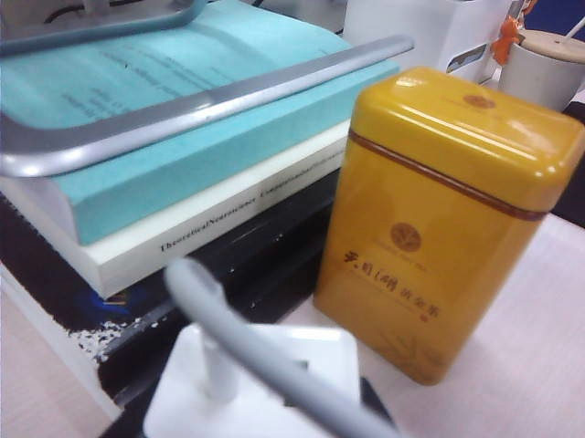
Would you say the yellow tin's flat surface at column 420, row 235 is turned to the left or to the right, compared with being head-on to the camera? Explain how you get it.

Normal (right, down, forward): x=-0.64, y=0.44, z=-0.63
Result: Left.

